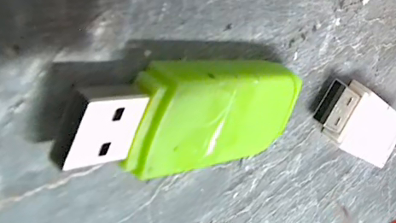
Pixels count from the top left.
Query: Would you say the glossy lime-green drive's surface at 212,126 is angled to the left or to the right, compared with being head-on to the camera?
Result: Right
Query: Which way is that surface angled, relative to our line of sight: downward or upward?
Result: Down
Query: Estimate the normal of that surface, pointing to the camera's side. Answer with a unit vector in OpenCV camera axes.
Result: (0.64, 0.48, -0.60)
